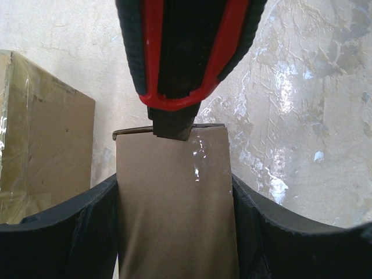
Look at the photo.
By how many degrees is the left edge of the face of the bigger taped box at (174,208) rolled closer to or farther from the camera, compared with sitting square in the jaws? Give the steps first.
Normal (right, down, forward): x=-0.07, y=-0.16, z=-0.98
Line between the fingertips: x=1.00, y=0.00, z=0.00
Result: Farther by 4°

